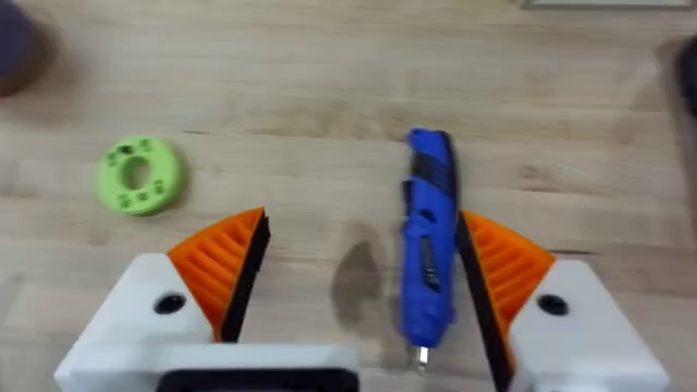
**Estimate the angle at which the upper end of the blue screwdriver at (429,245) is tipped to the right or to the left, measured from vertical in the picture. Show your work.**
Ends: upper (434,129); lower (423,369)
Result: to the right by 3 degrees

